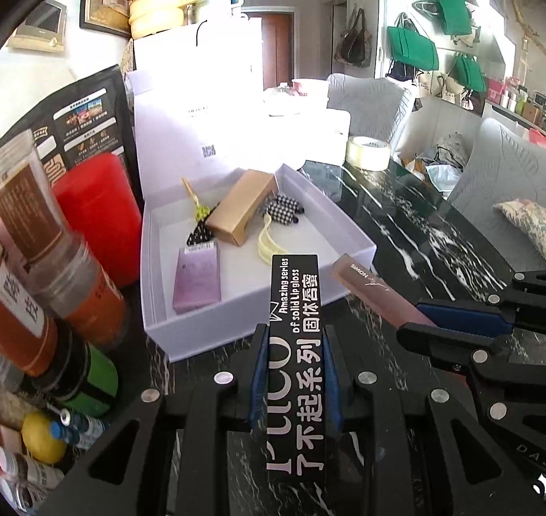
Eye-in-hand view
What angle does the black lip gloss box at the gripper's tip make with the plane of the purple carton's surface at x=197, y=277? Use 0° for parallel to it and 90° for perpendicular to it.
6 deg
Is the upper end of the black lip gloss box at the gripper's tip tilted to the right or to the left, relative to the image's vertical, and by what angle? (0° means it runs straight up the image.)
To the left by 1 deg
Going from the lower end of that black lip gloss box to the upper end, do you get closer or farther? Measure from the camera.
Farther
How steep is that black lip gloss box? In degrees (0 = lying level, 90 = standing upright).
8 deg
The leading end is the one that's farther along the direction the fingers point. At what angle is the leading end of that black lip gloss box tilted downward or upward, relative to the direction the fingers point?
Upward by 40 deg
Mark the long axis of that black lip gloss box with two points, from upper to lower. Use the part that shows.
x=295, y=254 and x=297, y=484
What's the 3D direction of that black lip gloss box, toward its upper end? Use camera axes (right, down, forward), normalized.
(0.04, -0.80, 0.60)
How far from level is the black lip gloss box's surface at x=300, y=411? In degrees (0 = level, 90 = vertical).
7 deg
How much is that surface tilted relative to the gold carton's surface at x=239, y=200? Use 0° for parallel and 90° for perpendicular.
13 deg
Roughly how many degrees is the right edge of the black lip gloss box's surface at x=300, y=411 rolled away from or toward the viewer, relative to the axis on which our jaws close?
Toward the viewer by 2 deg
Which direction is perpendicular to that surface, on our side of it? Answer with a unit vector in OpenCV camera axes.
(-0.09, -0.61, -0.78)
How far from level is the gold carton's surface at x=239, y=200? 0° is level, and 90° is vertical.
20 deg
